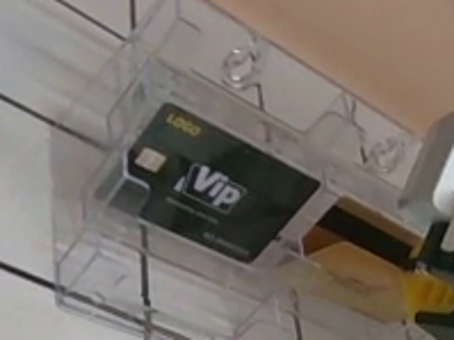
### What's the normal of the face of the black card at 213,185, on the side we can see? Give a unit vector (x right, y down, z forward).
[0.26, 0.57, -0.78]

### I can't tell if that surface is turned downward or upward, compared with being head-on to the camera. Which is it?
downward

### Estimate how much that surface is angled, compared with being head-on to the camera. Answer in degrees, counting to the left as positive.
-18

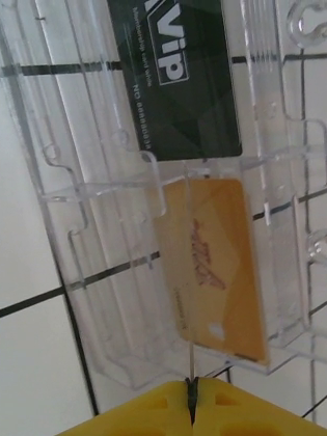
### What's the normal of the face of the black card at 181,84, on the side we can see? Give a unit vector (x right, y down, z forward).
[-0.65, 0.33, -0.68]

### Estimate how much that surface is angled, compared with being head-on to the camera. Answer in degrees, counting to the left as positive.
39

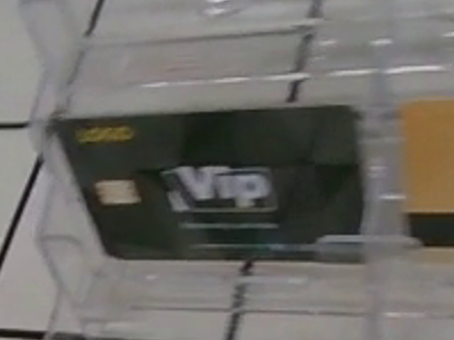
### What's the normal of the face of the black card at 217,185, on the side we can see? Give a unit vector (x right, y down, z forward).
[-0.25, 0.61, -0.75]

